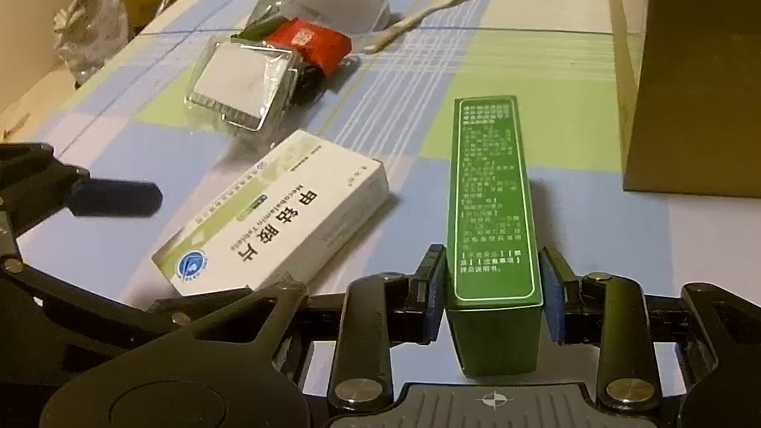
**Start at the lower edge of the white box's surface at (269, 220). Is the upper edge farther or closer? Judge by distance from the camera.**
farther

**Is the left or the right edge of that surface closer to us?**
right

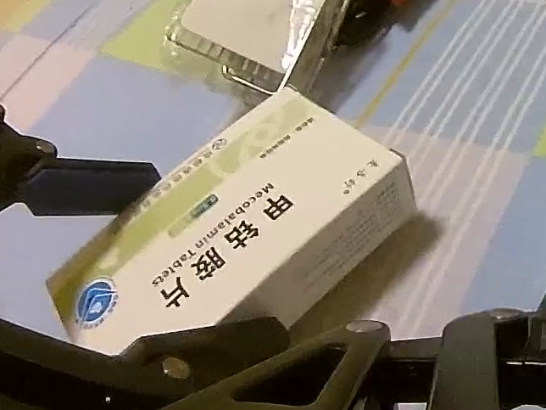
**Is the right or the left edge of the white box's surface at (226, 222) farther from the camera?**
left

